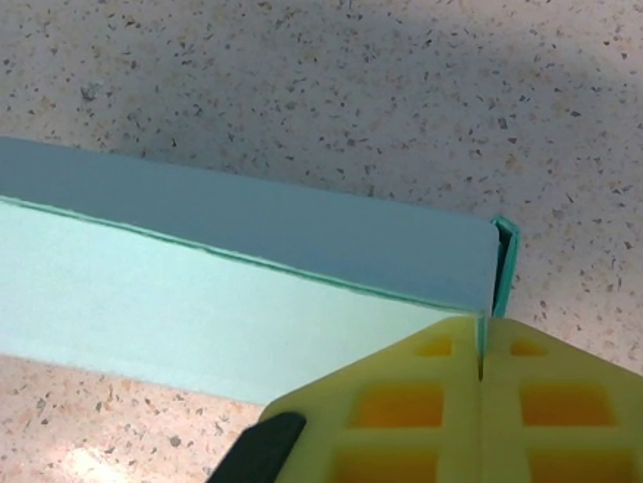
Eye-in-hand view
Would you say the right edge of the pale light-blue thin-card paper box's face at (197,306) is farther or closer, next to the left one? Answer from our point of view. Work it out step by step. Normal (right, down, forward): (-0.40, 0.49, -0.77)
Result: Closer
